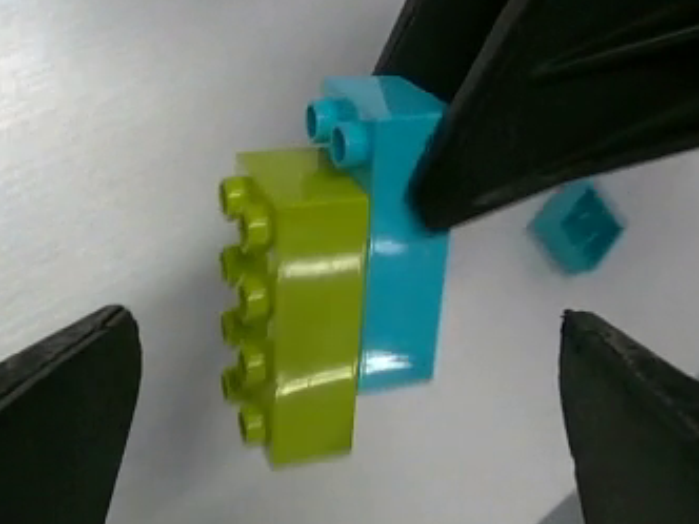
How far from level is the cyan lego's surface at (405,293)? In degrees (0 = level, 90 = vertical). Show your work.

Normal (right, down, forward): [0.33, 0.39, -0.86]
Up: [0.47, -0.05, -0.88]
Result: 26°

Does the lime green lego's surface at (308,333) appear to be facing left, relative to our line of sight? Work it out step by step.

Normal (right, down, forward): [0.32, 0.40, -0.86]
Result: no

